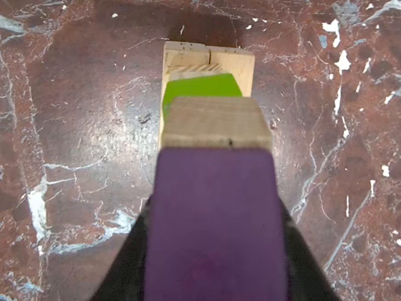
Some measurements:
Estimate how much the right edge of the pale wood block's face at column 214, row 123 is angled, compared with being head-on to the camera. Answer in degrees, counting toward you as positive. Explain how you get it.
Normal (right, down, forward): x=-0.02, y=-0.79, z=-0.61
Result: 0
